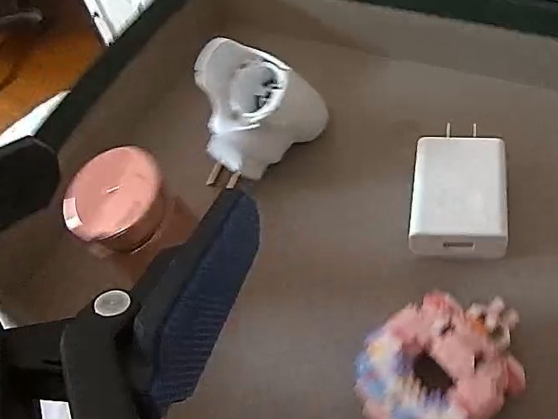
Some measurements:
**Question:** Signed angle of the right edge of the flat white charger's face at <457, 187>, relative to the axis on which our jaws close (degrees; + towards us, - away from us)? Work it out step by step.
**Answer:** Normal (right, down, forward): (-0.28, -0.49, -0.83)
Line between the fingertips: (0.96, 0.04, -0.26)
Result: 4

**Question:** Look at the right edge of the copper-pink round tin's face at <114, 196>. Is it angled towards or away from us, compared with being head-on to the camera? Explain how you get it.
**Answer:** Normal (right, down, forward): (-0.28, -0.44, -0.85)
Result: Towards

